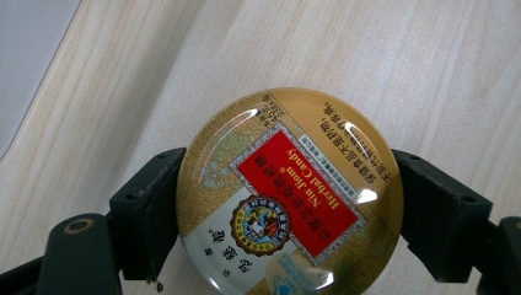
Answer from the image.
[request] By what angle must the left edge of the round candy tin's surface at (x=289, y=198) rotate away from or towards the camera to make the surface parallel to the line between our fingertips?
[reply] 0 degrees.
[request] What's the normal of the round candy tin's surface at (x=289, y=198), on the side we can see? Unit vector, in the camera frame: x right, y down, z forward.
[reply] x=0.00, y=-0.08, z=-1.00
